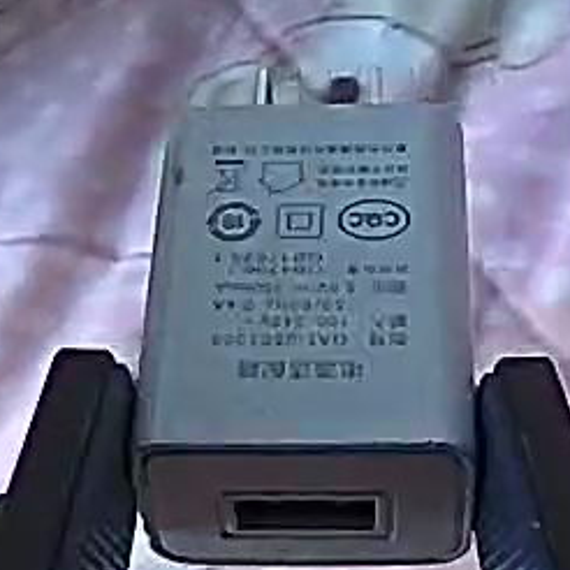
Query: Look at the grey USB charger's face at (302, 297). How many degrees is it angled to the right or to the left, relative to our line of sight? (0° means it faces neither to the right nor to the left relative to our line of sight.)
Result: 2 degrees right
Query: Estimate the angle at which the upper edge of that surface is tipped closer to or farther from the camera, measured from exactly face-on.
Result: 26 degrees farther
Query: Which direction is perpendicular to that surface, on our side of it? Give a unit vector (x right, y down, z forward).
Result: [0.01, -0.45, -0.89]
